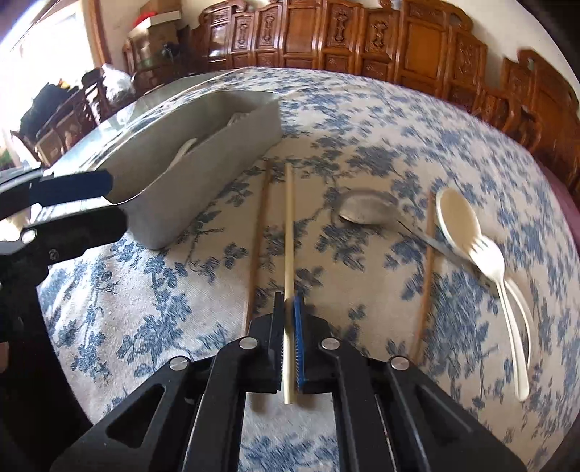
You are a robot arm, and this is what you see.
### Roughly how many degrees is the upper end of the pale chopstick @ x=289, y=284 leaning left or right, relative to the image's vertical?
0°

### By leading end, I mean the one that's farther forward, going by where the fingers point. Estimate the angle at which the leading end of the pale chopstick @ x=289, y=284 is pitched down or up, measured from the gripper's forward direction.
36° up

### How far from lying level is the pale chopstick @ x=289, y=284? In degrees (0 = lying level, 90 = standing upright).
4°

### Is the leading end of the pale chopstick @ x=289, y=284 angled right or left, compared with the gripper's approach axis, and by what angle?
0°

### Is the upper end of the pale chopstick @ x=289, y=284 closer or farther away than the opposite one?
Farther away

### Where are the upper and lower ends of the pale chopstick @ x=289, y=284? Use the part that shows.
x=289, y=163 and x=289, y=404

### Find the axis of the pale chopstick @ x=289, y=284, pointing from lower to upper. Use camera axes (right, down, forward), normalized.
(0.00, -0.75, 0.66)

